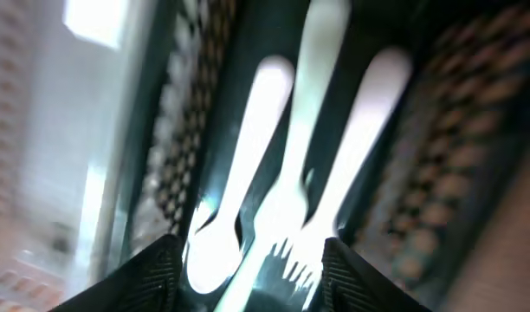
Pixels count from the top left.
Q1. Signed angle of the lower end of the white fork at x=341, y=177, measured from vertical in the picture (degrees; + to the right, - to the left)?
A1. -24

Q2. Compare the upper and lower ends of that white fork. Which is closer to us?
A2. the upper end

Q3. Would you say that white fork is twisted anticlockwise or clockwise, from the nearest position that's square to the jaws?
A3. clockwise

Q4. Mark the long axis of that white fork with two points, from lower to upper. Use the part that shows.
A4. x=286, y=299 and x=398, y=49

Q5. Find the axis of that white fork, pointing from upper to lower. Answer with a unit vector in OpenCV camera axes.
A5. (-0.34, 0.92, 0.20)

